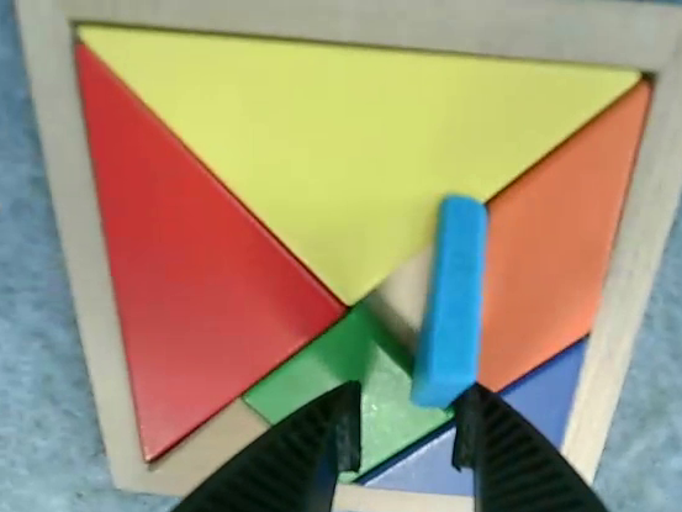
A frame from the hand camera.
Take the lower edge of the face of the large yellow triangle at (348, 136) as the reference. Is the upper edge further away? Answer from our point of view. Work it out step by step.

Normal (right, down, forward): (-0.14, 0.36, -0.92)
Result: no

